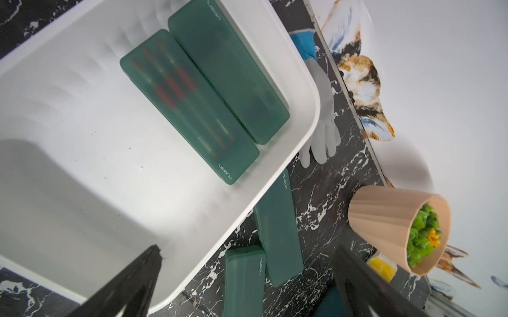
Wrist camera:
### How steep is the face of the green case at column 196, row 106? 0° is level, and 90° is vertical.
1°

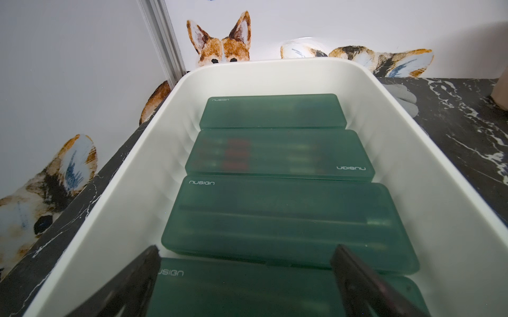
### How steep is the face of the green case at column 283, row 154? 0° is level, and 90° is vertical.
2°

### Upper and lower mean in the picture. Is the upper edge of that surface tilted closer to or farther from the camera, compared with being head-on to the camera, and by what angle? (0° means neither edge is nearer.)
farther by 42°

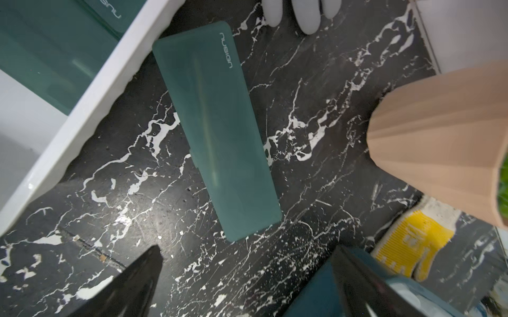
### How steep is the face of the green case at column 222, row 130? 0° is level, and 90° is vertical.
2°

